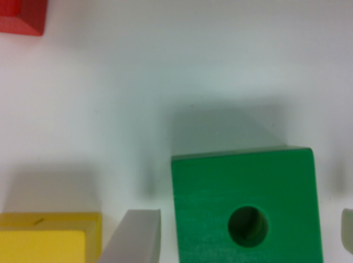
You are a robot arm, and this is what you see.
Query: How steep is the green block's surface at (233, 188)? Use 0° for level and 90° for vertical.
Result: 0°.
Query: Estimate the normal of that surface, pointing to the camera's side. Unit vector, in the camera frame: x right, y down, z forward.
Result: x=0.01, y=-0.01, z=-1.00
